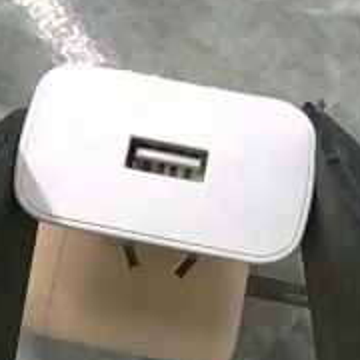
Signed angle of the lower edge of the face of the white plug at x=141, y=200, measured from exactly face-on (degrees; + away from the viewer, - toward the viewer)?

-3

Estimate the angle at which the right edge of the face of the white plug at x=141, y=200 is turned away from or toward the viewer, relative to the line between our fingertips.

Away from the viewer by 2 deg

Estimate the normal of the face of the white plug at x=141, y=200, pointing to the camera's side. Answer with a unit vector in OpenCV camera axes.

x=0.01, y=-0.07, z=-1.00

